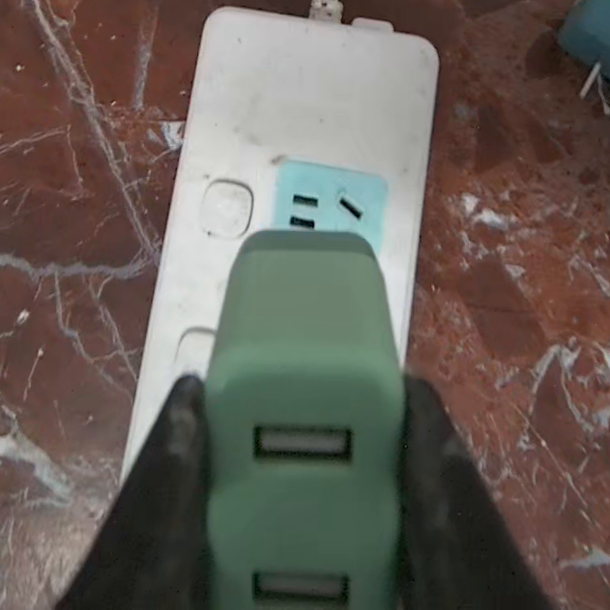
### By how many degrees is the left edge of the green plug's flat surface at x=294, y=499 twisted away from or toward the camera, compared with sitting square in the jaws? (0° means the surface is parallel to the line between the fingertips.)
1 degree away

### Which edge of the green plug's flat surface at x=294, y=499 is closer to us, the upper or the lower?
upper

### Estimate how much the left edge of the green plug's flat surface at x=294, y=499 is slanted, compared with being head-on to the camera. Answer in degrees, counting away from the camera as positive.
1

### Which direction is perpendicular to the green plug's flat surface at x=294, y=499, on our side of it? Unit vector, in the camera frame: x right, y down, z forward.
(0.01, 0.37, -0.93)

